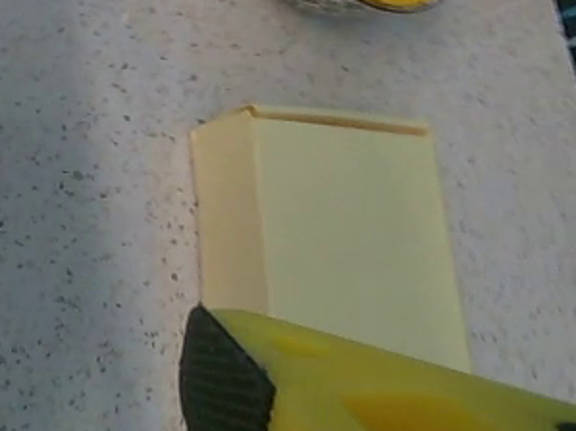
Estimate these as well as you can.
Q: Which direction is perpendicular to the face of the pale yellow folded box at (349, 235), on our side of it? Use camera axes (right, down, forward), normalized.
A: x=0.64, y=-0.13, z=-0.76
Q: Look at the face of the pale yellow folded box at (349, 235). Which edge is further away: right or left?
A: Right
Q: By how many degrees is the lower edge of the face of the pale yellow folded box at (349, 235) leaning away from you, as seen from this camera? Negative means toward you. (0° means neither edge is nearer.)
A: -9
